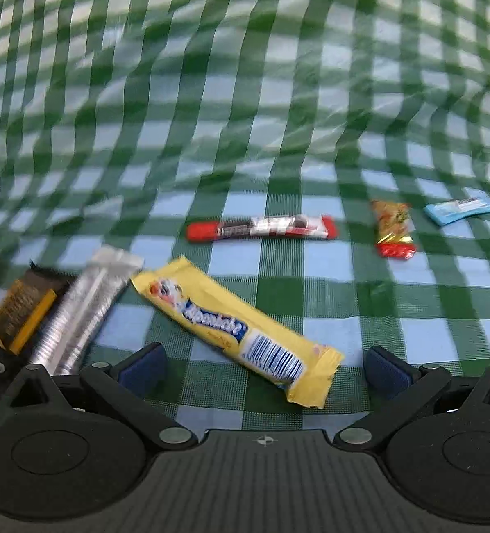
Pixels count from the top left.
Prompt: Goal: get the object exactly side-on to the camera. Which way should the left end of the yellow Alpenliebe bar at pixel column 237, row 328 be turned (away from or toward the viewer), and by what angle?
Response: turn it toward the viewer by 23 degrees

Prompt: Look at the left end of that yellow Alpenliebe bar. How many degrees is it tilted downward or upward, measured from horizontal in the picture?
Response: up by 34 degrees

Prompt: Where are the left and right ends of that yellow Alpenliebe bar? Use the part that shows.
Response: column 143, row 262 and column 334, row 389

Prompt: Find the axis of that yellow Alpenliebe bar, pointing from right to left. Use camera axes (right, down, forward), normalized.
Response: (-0.79, -0.45, 0.41)

